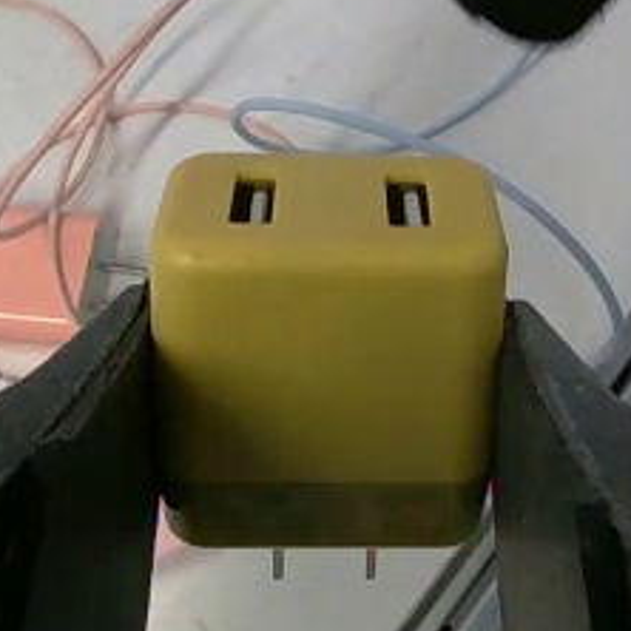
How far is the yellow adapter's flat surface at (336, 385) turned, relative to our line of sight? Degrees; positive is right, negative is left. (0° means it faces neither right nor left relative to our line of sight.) -3
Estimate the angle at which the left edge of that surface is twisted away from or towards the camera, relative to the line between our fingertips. 1 degree towards.
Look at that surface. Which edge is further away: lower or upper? Lower.
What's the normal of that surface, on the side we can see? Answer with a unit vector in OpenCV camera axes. (-0.06, 0.50, -0.87)
